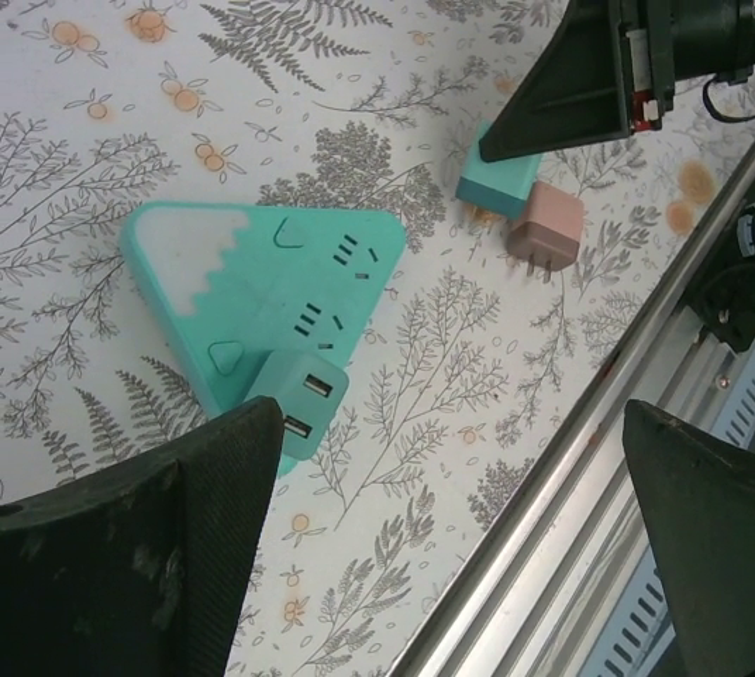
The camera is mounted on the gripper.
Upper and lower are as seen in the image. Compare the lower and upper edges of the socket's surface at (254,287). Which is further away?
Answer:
Upper
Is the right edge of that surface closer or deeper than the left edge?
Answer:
Deeper
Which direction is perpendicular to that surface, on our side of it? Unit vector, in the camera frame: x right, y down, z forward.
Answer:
(0.44, -0.08, -0.89)
